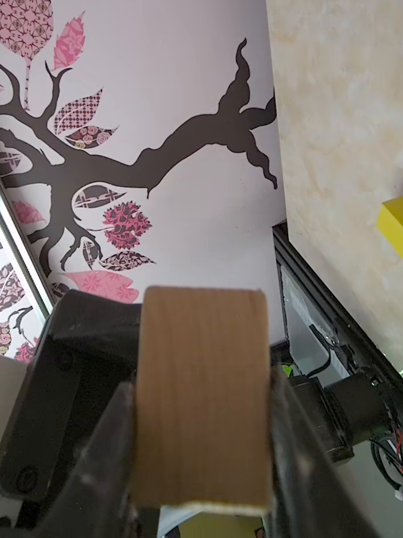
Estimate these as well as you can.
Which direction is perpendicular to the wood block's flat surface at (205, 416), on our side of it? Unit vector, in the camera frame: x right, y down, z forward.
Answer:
x=-0.01, y=-0.17, z=-0.99
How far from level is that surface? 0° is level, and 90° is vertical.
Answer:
87 degrees
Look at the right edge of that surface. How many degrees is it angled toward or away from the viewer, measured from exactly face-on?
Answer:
0 degrees
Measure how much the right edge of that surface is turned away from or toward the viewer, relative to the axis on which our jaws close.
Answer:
toward the viewer by 1 degree
